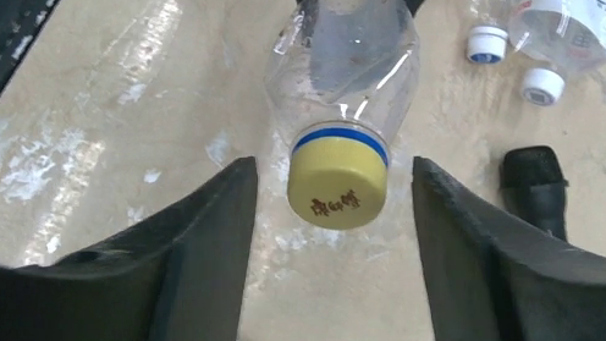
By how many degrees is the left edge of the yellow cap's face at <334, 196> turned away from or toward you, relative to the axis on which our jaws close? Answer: 4 degrees away from me
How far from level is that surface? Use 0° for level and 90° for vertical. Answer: 53 degrees
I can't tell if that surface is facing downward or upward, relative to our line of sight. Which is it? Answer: downward
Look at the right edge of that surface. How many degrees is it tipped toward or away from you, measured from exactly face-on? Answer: 6 degrees toward me
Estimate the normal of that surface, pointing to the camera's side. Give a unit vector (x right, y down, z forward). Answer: (-0.12, 0.68, -0.72)
